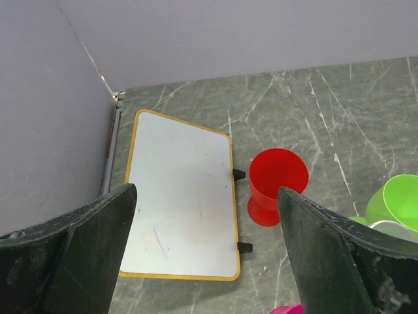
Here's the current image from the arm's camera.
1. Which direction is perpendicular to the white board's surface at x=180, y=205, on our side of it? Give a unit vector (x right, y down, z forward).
x=0.47, y=-0.46, z=-0.75
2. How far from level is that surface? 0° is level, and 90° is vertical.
33°
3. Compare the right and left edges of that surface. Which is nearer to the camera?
Left
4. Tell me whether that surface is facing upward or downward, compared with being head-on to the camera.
Up
